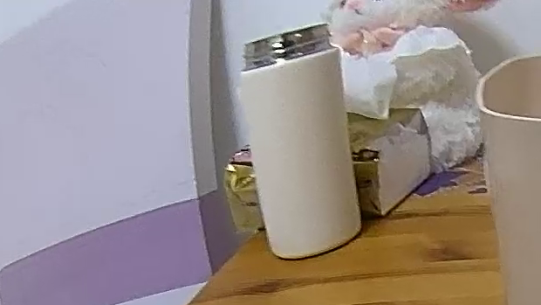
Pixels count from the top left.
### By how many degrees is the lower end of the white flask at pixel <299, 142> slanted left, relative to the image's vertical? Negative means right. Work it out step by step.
Ends: lower <316, 254>; upper <289, 31>
Result: -7

